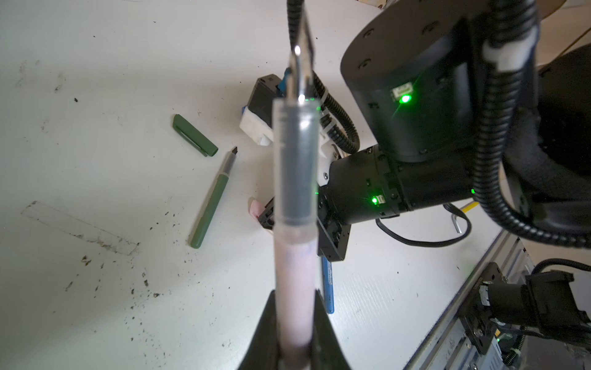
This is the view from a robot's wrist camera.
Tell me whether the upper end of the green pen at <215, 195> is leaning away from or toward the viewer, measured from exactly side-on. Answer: Away.
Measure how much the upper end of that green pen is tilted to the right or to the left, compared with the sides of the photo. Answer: Right by 22 degrees.
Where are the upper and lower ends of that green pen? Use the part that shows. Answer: <235, 146> and <194, 248>
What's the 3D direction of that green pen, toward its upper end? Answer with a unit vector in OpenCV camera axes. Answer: (0.21, -0.86, 0.46)
